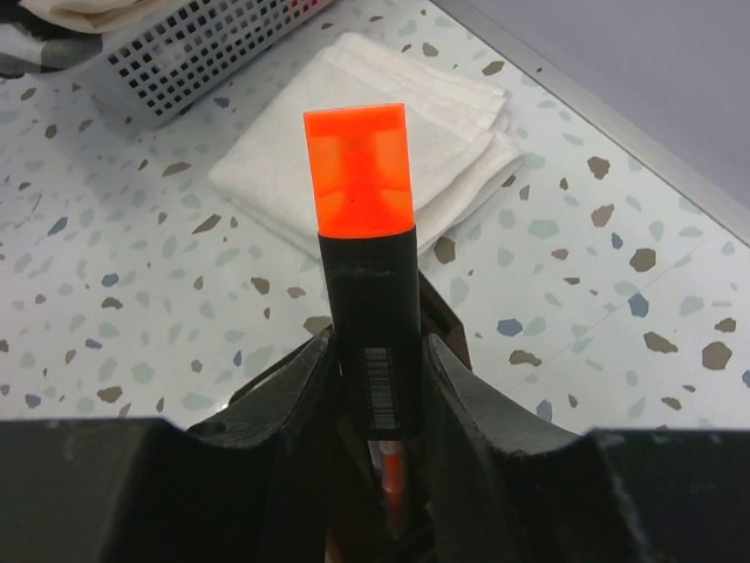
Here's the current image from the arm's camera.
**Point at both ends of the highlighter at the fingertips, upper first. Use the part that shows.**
(354, 107) and (387, 441)

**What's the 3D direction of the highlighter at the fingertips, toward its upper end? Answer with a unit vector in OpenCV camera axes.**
(-0.09, -0.94, -0.33)

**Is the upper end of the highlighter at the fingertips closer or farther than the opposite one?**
Closer.

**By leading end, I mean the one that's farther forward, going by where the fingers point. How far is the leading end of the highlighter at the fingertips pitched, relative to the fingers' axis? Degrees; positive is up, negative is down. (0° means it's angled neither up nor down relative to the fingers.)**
60

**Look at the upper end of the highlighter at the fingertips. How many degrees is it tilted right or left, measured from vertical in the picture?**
6° left.

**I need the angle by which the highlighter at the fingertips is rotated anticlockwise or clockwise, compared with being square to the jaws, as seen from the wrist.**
6° anticlockwise.

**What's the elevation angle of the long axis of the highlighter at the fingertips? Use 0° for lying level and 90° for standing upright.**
43°.

